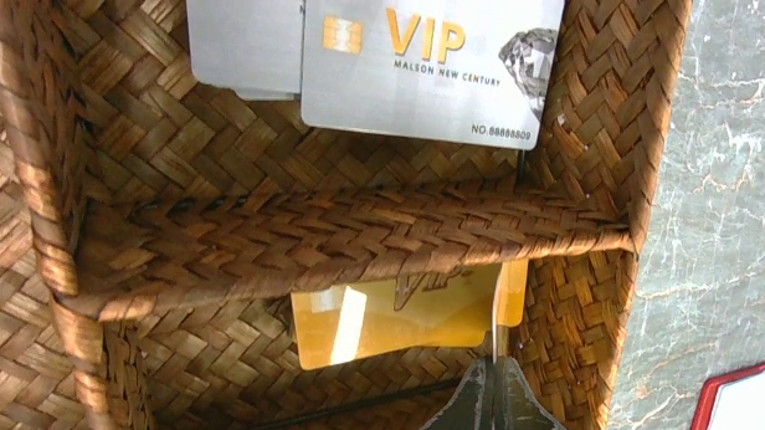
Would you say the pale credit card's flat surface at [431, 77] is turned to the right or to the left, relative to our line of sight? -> To the right.
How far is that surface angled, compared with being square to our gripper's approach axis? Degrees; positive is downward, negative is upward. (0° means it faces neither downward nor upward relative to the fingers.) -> -22
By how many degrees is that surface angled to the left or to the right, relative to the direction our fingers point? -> 32° to the right.
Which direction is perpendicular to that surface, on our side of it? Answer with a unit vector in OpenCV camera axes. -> [0.32, 0.28, -0.91]
